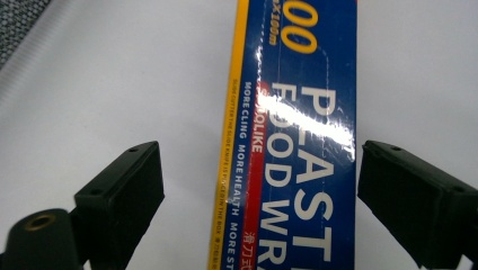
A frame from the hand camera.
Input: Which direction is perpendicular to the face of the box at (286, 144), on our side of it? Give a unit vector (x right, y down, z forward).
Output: [0.00, -0.19, -0.98]
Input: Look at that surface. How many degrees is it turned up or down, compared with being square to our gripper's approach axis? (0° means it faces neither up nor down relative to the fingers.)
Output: up by 29 degrees
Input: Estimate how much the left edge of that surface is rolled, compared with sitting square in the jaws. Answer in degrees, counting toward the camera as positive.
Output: 0
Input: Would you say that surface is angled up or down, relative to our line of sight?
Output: up
